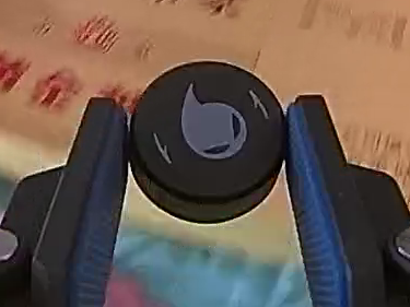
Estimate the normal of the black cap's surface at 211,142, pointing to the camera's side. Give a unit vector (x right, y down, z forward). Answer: x=-0.06, y=-0.33, z=-0.94
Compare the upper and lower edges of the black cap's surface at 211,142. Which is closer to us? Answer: Lower.
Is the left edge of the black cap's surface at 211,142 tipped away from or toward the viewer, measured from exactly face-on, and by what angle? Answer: 3° away.
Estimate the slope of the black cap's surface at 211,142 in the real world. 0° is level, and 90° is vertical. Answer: 15°.
